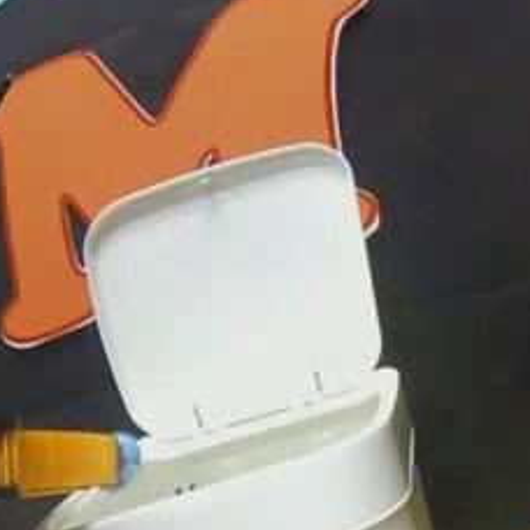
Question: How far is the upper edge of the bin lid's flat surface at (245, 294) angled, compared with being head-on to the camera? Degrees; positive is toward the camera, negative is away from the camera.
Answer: 6

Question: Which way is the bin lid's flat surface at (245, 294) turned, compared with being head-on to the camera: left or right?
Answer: Left.

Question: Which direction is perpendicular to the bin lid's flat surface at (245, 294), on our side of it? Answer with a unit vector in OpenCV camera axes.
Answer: (-0.17, 0.06, -0.98)

